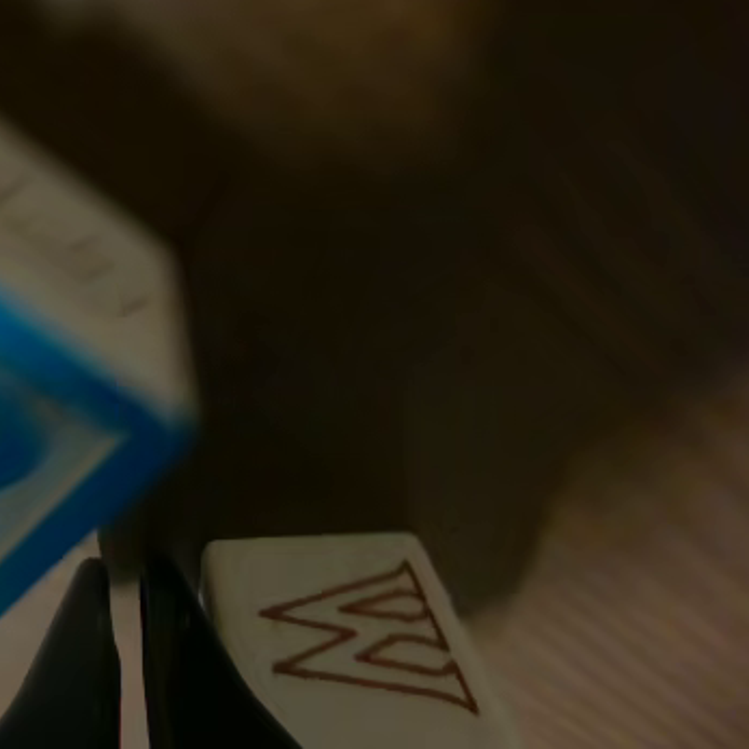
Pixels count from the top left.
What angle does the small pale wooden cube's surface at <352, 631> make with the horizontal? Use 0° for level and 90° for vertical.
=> 90°.
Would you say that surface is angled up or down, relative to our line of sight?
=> Up.
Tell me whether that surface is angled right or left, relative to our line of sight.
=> Right.
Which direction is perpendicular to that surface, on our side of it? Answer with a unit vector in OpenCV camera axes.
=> x=0.18, y=-0.84, z=-0.51
